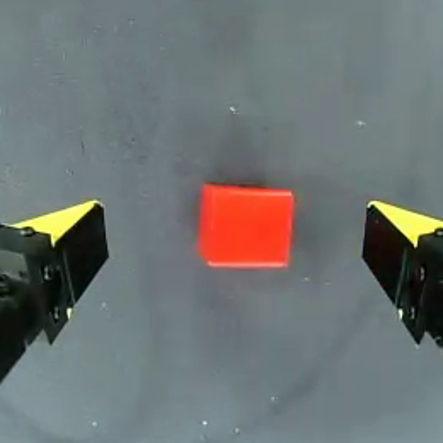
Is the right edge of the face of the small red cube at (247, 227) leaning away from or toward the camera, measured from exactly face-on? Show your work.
Normal (right, down, forward): [0.17, 0.16, -0.97]
Result: Away from the camera.
